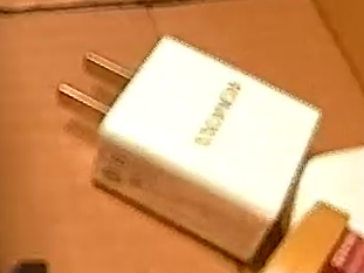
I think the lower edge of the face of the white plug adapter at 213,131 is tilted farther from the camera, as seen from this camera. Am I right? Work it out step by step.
Normal (right, down, forward): x=0.19, y=-0.59, z=-0.79
Result: No.

